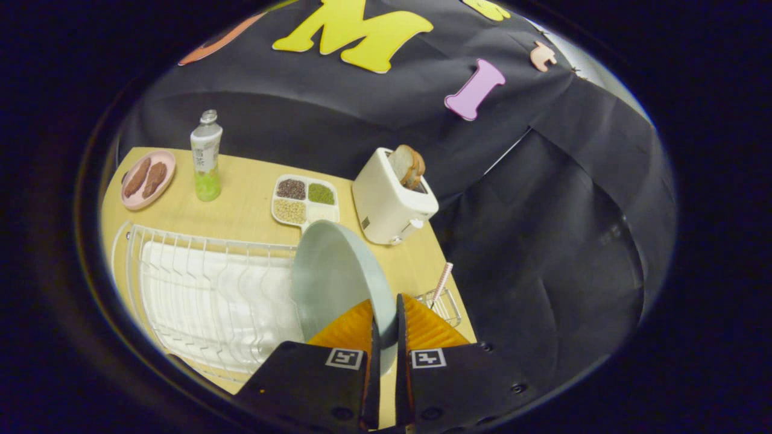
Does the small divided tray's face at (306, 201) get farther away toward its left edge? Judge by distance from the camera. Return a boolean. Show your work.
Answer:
Normal (right, down, forward): [0.54, -0.61, -0.59]
Result: false
